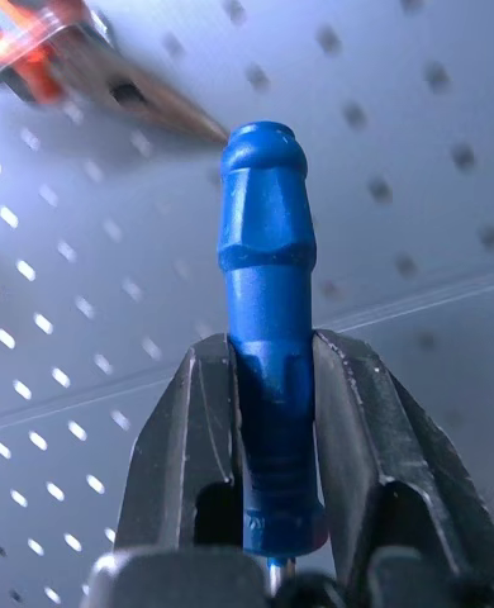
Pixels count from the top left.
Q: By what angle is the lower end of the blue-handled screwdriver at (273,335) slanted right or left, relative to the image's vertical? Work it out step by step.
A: Ends: lower (285,560); upper (261,121)
Result: 3° right
